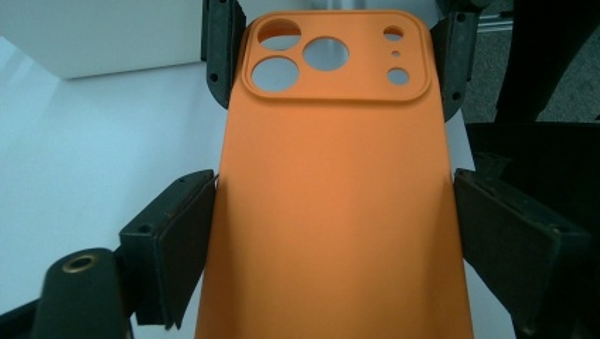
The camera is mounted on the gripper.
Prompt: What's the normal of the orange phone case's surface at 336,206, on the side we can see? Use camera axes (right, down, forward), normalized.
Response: [-0.01, -0.38, -0.92]

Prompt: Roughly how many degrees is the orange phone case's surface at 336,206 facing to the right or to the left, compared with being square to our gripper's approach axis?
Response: Left by 1 deg.

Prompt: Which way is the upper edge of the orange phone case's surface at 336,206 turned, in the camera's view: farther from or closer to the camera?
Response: Farther.

